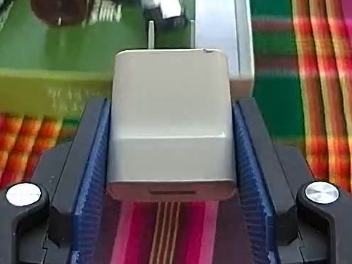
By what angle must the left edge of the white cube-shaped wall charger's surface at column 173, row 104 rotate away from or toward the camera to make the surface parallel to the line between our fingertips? Turn it 1 deg toward the camera.
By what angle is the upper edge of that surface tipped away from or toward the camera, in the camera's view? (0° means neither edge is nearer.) 30 deg away.
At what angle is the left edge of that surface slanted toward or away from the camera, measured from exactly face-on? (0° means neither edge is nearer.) 0 deg.
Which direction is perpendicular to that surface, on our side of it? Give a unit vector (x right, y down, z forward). [0.00, -0.44, -0.90]
